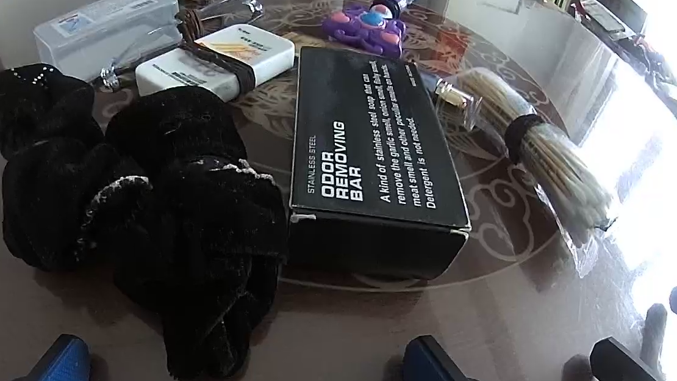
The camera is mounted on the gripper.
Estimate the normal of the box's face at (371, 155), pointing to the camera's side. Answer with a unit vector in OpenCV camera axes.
(0.19, -0.65, -0.73)
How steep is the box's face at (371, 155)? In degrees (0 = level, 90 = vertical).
0 deg
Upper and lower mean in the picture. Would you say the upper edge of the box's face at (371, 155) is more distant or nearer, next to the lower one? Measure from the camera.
more distant
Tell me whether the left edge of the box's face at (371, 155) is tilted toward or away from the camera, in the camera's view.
toward the camera
